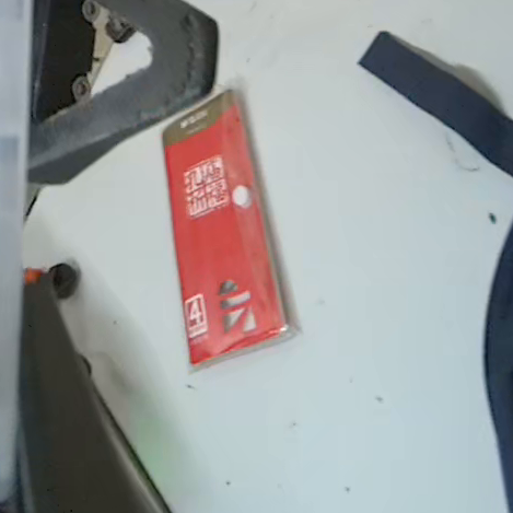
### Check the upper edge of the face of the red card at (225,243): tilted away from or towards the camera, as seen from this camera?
Away.

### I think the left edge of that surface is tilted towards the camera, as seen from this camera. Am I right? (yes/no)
No.

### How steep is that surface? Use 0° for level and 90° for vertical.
0 degrees.

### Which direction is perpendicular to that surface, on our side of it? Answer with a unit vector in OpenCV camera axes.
(-0.63, -0.25, -0.73)

